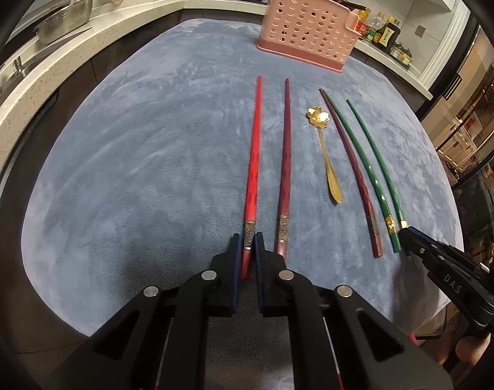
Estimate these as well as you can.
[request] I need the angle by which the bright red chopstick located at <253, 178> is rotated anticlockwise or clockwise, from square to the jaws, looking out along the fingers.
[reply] 6° clockwise.
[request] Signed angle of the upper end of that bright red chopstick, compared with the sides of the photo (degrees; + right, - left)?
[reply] 4
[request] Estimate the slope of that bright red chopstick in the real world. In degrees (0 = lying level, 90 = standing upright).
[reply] 0°.
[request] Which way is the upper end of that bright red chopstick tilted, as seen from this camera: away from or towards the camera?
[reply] Away from the camera.
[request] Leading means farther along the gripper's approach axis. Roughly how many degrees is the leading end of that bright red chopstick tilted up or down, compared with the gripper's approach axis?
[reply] 47° up.
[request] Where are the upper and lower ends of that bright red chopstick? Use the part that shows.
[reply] <260, 75> and <244, 280>
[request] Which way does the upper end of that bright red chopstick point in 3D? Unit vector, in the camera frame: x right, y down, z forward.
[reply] (0.08, -0.89, 0.44)
